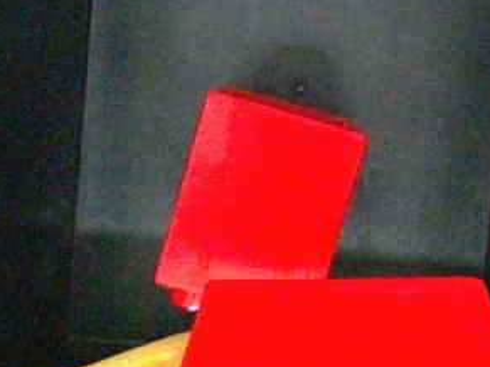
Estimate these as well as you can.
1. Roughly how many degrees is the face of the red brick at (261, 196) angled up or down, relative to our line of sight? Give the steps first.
Normal (right, down, forward): x=-0.08, y=0.16, z=-0.98
Result: Down by 10°.
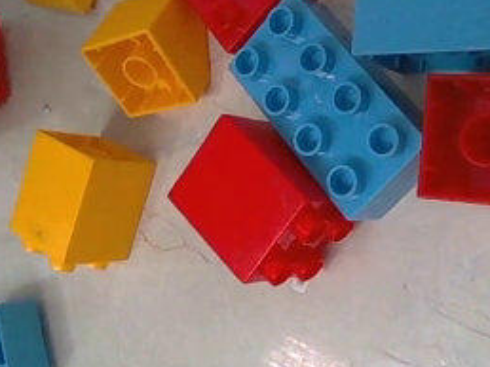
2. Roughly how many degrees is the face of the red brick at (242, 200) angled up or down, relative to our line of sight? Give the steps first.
Normal (right, down, forward): x=-0.57, y=-0.02, z=-0.82
Result: 0°.
